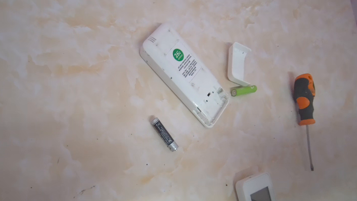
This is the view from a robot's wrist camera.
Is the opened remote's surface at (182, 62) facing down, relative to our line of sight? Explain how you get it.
Normal (right, down, forward): x=0.48, y=-0.35, z=-0.81
Result: no
